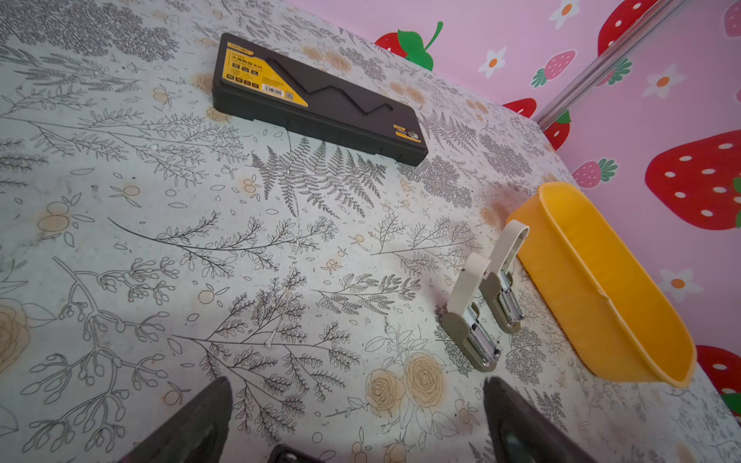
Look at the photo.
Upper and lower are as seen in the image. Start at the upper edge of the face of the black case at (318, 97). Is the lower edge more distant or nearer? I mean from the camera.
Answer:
nearer
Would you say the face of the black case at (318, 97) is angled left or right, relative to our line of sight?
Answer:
right
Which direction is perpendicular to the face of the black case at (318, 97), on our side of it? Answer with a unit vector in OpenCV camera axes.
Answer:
[0.46, -0.50, -0.73]
